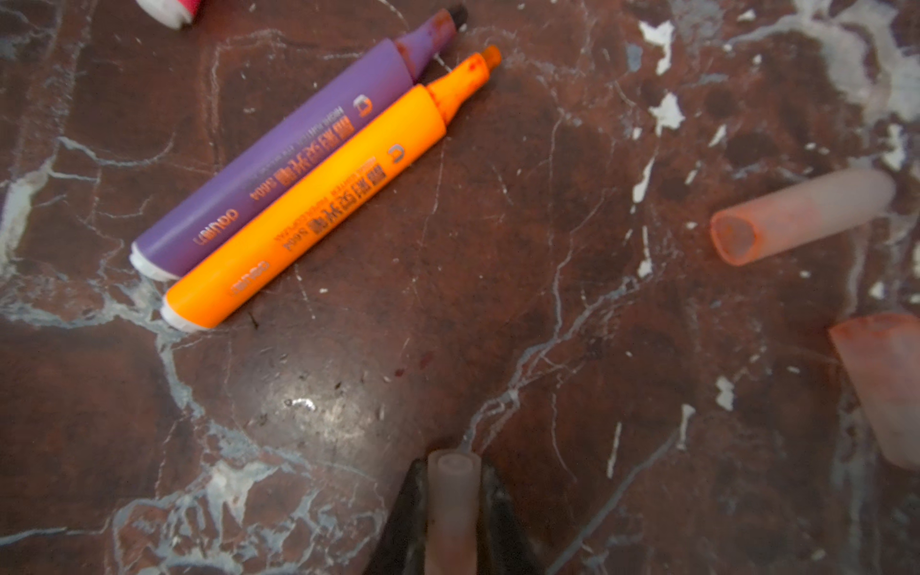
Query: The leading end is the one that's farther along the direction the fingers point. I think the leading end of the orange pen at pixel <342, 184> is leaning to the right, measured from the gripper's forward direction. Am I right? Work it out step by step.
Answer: Ends: right <498, 51>; left <174, 327>
Axis, left to right (right, down, forward): (0.78, -0.62, 0.03)
Fingers: (-0.04, -0.44, 0.89)
Result: Yes.
